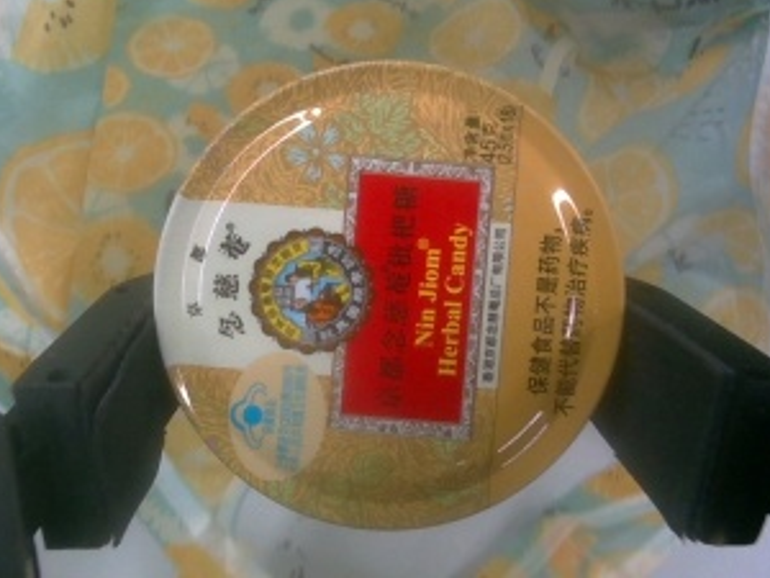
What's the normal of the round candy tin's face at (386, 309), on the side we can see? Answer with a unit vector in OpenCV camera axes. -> (0.15, 0.11, -0.98)
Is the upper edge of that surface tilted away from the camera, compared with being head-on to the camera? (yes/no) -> No.
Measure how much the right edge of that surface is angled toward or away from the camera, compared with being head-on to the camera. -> 9 degrees away.
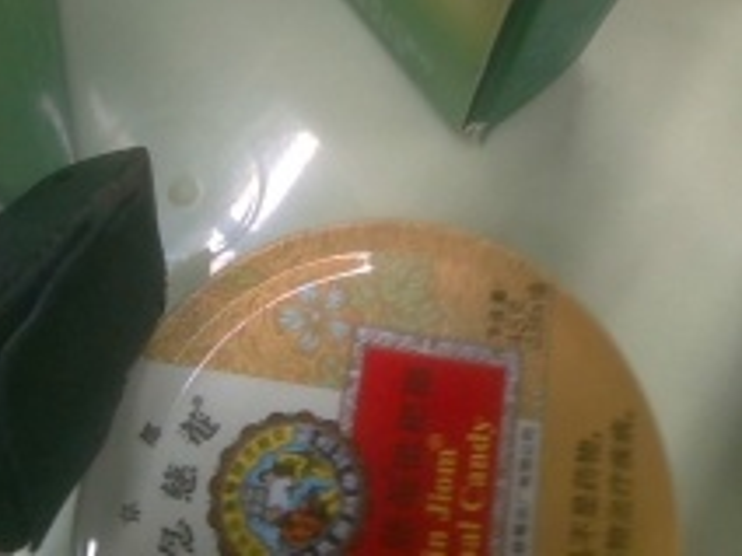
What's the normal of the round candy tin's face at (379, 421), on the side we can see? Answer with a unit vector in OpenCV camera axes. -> (0.06, -0.10, -0.99)
